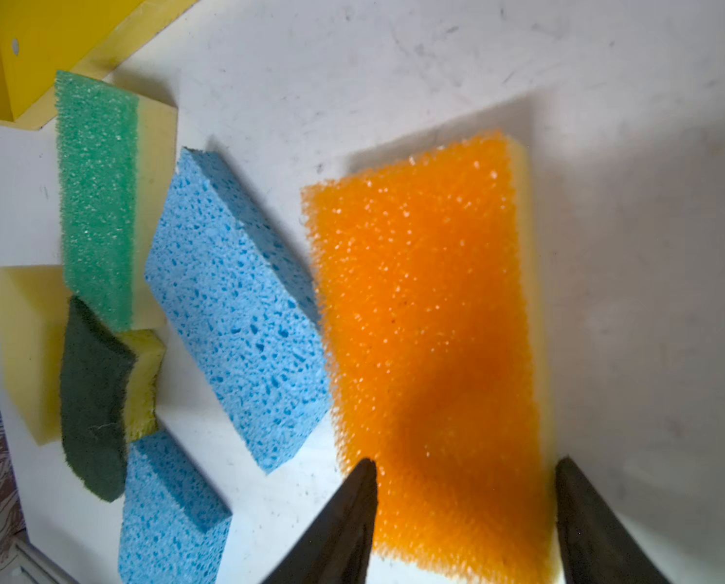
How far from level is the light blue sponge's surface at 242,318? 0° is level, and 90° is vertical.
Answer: 0°
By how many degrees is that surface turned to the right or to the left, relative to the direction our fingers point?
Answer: to the left by 26°
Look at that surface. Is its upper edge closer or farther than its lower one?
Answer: closer
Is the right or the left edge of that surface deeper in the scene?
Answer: the left edge
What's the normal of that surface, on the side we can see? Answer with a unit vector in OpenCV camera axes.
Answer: [-0.67, 0.15, -0.73]
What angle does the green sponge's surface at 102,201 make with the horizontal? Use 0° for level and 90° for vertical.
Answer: 4°
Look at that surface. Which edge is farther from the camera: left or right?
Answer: the left edge
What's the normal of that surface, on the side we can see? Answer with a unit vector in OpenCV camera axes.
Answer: [-0.62, 0.19, -0.76]
